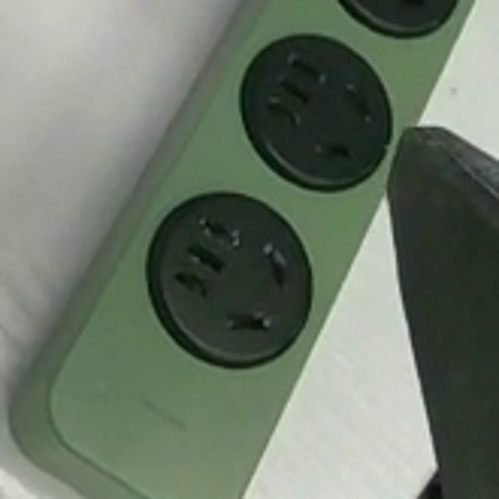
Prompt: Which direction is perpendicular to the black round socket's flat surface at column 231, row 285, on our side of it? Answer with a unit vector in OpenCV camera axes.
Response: x=0.38, y=-0.24, z=-0.89

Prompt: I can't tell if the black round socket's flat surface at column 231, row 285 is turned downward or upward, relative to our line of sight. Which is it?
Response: up

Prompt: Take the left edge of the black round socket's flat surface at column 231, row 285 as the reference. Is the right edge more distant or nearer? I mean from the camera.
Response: more distant

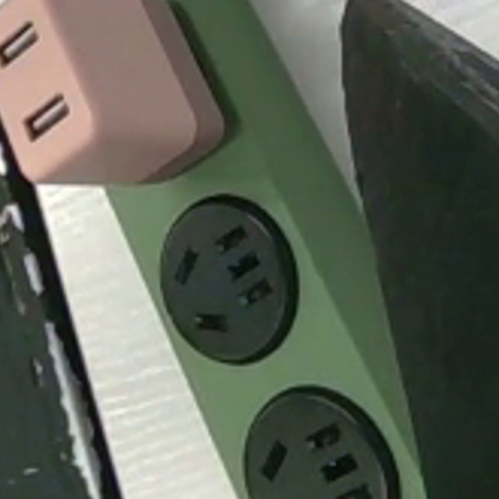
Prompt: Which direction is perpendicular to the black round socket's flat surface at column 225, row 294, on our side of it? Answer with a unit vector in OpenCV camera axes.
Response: x=-0.55, y=0.10, z=-0.83

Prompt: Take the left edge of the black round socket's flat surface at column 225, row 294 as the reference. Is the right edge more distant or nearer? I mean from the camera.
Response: nearer

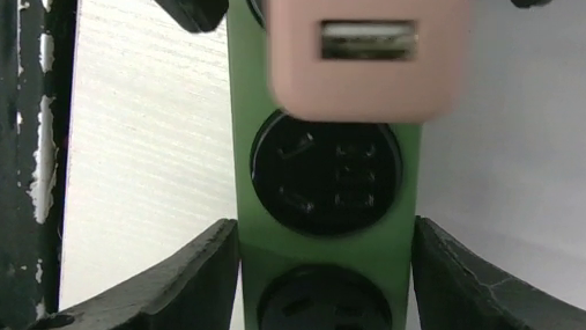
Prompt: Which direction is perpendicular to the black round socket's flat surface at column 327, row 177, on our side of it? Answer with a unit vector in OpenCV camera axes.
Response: x=-0.12, y=0.35, z=-0.93

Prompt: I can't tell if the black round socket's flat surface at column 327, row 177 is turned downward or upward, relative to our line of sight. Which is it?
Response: down

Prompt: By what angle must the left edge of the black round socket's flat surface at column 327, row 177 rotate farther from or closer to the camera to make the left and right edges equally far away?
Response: turn it 4 degrees closer to the camera

